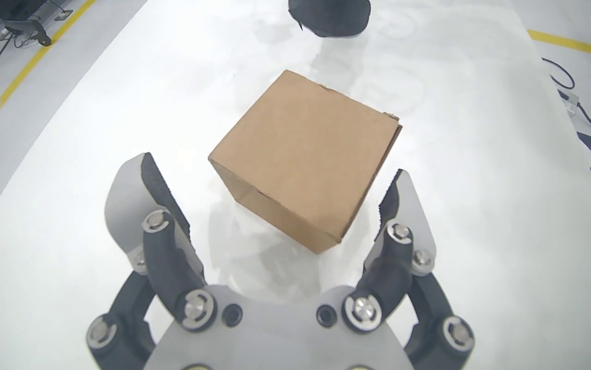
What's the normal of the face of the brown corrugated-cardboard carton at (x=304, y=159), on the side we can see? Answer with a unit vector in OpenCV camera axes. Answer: (0.06, -0.34, -0.94)
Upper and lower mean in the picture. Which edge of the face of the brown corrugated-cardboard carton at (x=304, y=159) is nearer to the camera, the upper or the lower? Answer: the lower edge
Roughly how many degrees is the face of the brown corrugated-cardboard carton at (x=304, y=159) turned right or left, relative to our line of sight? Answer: 6 deg right
